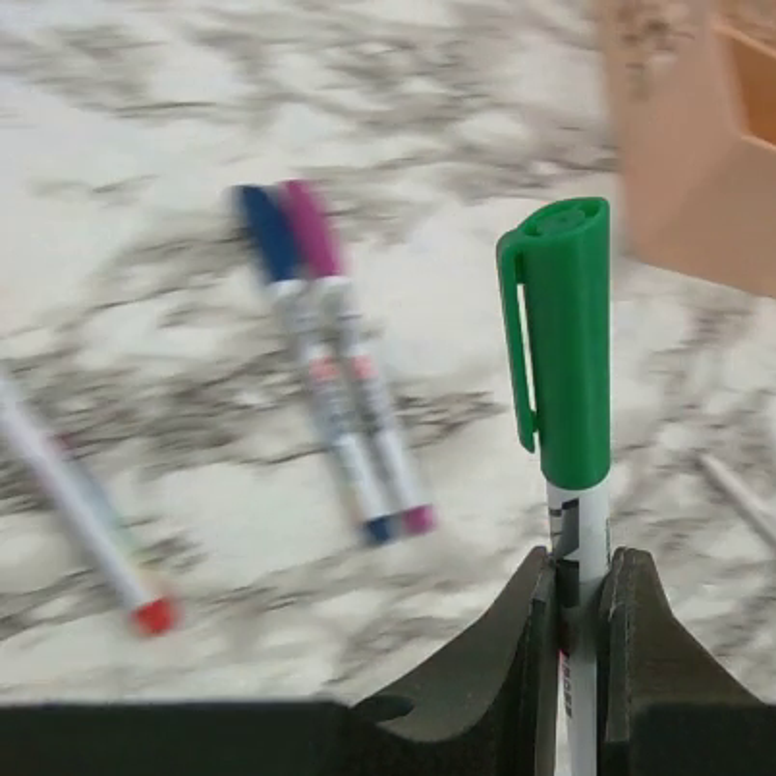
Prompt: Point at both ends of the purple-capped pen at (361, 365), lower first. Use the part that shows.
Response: (424, 532) and (293, 180)

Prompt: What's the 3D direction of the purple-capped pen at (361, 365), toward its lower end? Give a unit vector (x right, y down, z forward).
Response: x=0.31, y=0.88, z=-0.37

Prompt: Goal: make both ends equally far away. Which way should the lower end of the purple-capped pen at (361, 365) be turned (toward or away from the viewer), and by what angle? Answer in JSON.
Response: {"turn": "away", "degrees": 25}

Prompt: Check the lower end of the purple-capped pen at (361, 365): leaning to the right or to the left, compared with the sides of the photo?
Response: Right.

